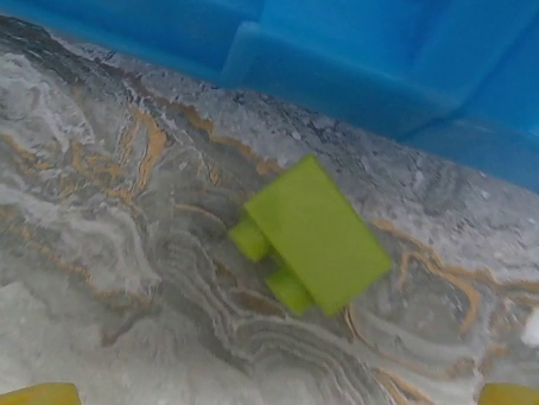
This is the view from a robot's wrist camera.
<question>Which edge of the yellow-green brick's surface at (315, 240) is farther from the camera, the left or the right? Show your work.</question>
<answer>Normal (right, down, forward): [0.09, -0.04, -1.00]
Result: right</answer>
